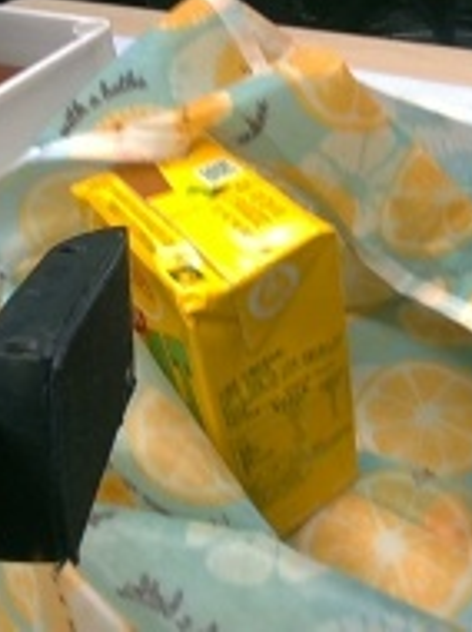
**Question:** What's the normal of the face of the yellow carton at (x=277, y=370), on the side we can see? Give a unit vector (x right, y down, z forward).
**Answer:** [0.53, 0.51, -0.68]

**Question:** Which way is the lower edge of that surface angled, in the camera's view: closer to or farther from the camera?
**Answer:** farther from the camera

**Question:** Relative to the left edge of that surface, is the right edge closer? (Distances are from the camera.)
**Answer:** nope

